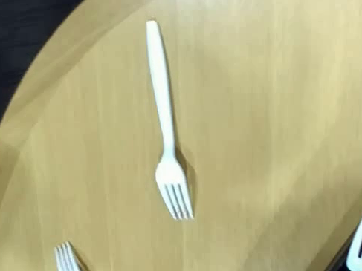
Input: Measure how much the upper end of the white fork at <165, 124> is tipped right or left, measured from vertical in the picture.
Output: 7° left
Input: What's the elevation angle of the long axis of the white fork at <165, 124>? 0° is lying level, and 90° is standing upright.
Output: 6°
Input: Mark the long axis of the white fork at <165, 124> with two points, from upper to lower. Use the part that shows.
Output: <153, 20> and <176, 220>
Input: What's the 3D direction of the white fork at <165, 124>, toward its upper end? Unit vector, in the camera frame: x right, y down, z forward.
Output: [-0.11, -0.99, -0.01]
